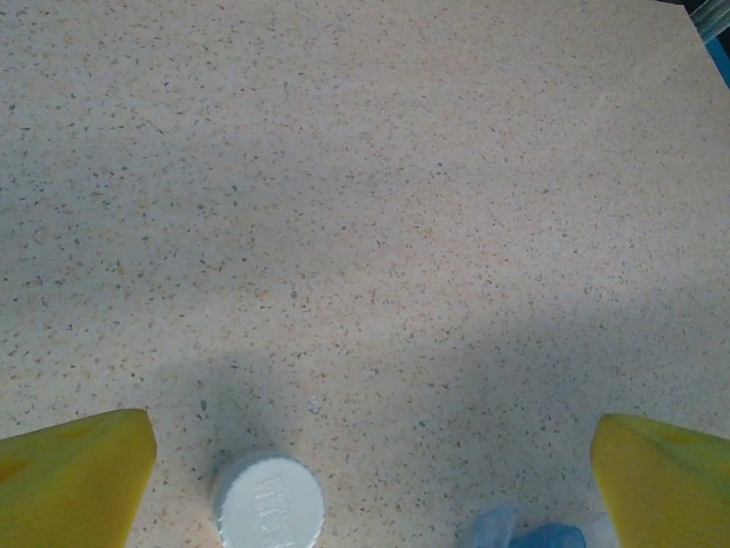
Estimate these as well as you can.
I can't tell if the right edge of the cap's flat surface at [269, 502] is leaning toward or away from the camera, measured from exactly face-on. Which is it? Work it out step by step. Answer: Normal (right, down, forward): x=0.35, y=-0.39, z=-0.85
Result: away
